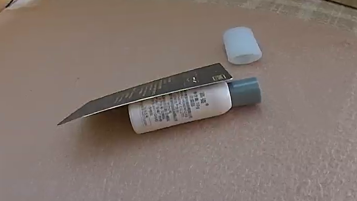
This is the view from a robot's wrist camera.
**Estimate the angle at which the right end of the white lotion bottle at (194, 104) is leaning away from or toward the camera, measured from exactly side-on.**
Away from the camera by 2 degrees.

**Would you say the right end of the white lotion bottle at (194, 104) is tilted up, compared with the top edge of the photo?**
Yes.

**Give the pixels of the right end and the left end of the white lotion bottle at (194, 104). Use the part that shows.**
(259, 88) and (131, 122)

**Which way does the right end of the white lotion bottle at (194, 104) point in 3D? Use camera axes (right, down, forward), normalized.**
(0.96, -0.27, -0.01)

